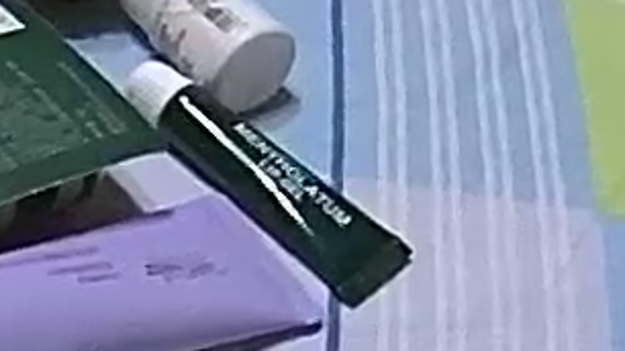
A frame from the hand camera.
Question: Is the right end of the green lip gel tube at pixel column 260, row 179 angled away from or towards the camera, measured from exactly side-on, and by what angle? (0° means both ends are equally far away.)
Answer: Towards by 16 degrees.

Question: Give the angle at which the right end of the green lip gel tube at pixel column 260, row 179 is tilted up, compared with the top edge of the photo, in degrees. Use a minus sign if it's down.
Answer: -40

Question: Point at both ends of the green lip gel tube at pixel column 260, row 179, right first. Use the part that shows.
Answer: column 387, row 287 and column 130, row 74

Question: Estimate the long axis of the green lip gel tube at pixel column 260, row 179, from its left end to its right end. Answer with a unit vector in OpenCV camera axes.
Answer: [0.75, 0.61, -0.25]

